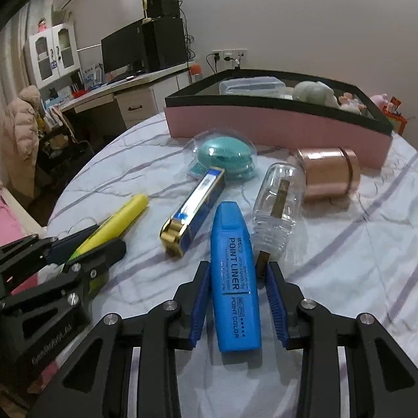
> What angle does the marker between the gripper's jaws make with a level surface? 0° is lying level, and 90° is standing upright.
2 deg
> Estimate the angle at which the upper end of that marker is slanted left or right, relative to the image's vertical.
4 deg left
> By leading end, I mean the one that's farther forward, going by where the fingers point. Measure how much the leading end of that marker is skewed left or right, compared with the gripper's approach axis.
5 deg left
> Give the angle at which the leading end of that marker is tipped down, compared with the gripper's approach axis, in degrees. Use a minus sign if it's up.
-36
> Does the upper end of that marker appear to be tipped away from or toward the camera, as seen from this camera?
away from the camera
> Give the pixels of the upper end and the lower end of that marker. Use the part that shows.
228,200 and 239,352
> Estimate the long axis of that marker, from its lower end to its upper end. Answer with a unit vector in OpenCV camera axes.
(0.02, -0.75, 0.66)
